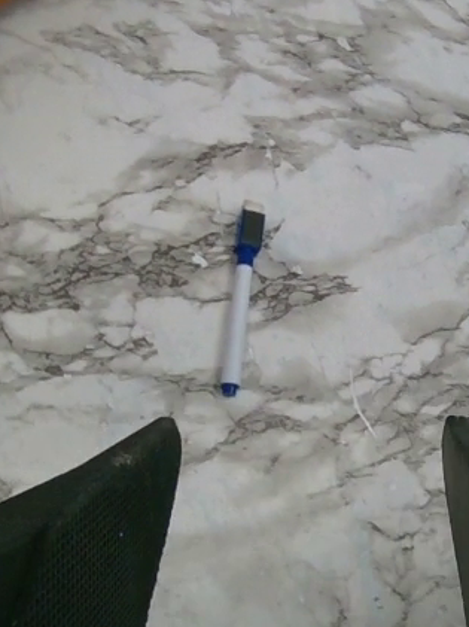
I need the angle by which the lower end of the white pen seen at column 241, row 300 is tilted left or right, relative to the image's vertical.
7 degrees left
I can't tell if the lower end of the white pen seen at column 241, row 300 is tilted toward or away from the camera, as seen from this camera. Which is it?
toward
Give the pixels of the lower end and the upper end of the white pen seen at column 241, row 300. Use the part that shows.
column 228, row 397 and column 253, row 201
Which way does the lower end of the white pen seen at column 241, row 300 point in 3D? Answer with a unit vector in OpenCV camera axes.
x=-0.13, y=0.94, z=-0.32
